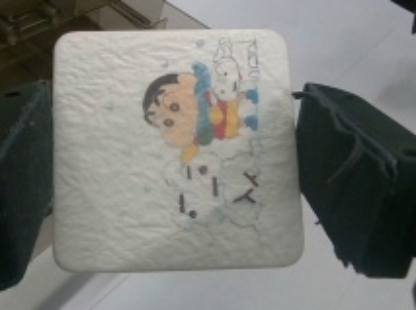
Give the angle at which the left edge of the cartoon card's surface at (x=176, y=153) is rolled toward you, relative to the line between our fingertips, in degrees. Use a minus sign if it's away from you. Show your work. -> Normal (right, down, forward): [0.16, -0.19, -0.97]
Line between the fingertips: [0.99, 0.00, 0.14]
Result: 1
